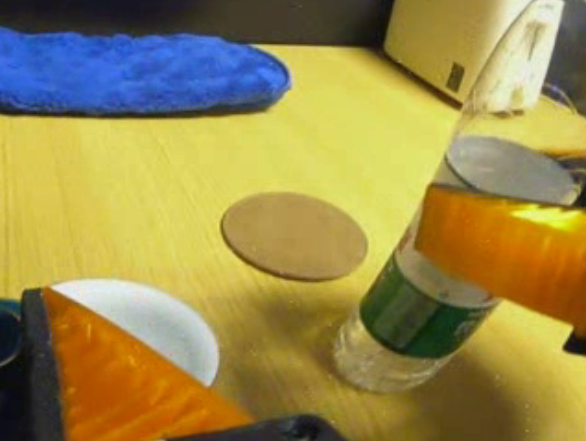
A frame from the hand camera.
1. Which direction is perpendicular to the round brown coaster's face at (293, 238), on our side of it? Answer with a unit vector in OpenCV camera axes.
(0.29, -0.78, -0.55)
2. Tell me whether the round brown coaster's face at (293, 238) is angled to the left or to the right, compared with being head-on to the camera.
right
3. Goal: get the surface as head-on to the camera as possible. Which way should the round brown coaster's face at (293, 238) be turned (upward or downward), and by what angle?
turn it down by 53 deg
